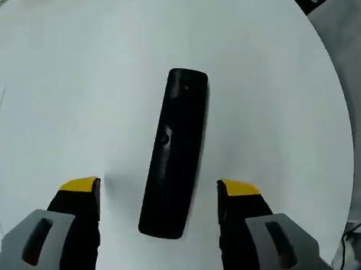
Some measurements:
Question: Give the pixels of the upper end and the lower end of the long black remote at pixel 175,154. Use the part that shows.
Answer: 187,69 and 159,237

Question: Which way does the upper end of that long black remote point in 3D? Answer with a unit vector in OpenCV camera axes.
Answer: (0.14, -0.98, 0.17)

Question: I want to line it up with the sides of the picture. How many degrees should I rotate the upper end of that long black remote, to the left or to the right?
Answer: turn it to the left by 9 deg

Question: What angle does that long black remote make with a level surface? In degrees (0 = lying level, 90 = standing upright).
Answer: 1 deg

